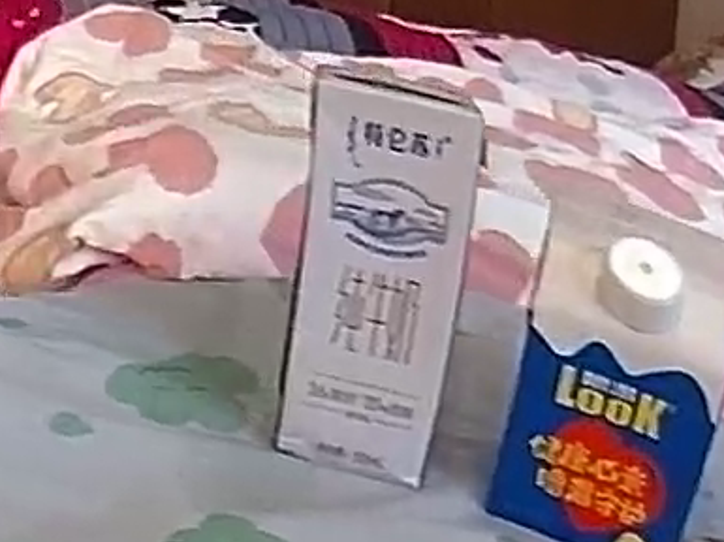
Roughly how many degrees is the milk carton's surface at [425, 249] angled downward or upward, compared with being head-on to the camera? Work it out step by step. Normal (right, down, forward): x=-0.03, y=0.29, z=-0.96
Result: 16 degrees down
